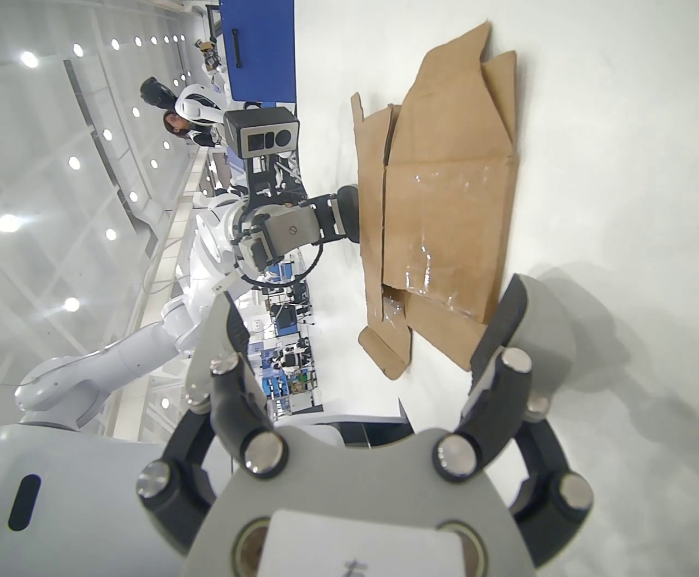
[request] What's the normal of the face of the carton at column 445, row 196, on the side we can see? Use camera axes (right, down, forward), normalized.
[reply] (-0.91, 0.17, -0.38)
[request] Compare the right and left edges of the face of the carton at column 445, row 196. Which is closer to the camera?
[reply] right
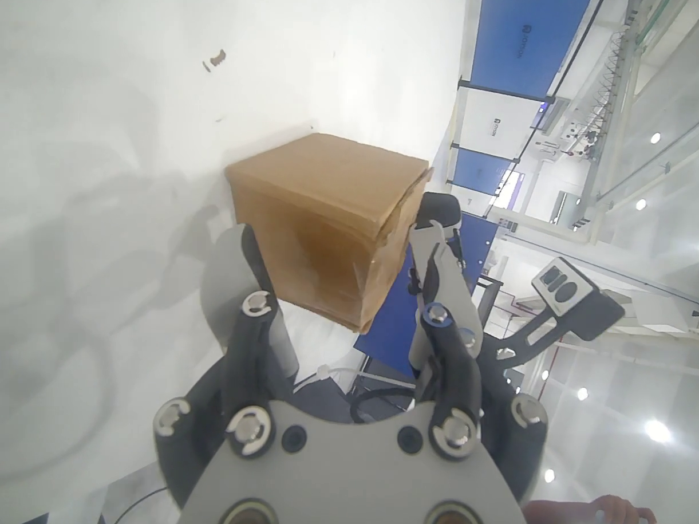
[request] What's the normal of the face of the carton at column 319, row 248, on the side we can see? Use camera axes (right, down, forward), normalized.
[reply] (-0.44, 0.57, -0.69)
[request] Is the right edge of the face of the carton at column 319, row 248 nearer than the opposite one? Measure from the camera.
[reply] yep
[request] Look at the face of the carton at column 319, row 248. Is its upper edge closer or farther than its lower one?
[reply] closer
